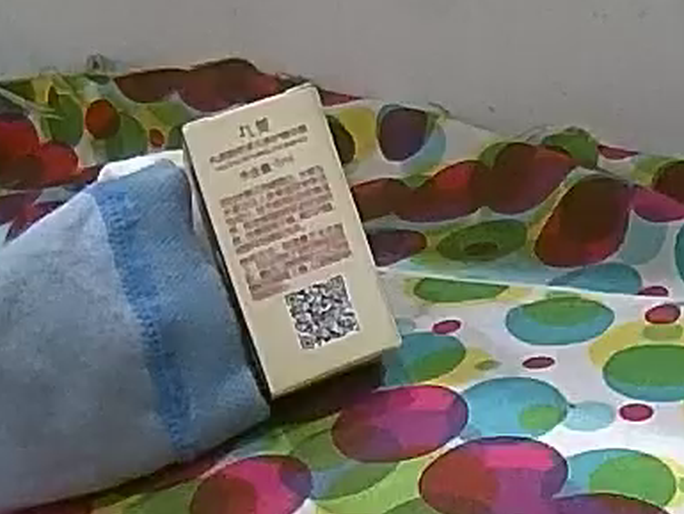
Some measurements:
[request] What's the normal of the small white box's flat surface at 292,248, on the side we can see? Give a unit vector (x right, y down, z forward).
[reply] x=0.15, y=-0.17, z=-0.97
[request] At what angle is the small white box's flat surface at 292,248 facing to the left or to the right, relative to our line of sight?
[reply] To the right by 6 degrees.
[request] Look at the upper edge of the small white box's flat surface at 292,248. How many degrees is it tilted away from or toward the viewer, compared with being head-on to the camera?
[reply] Away from the viewer by 11 degrees.
